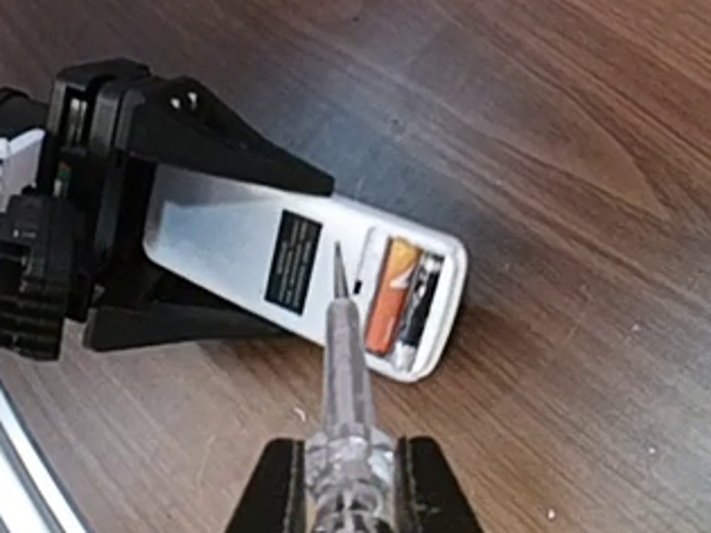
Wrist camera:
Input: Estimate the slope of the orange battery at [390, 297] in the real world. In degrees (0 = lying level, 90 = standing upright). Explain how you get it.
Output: Ends: upper [406, 241]; lower [374, 354]
Axis, lower to upper (right, down, forward): x=0.24, y=-0.92, z=-0.31
Up: x=-0.33, y=-0.27, z=-0.90
Result: 27 deg.
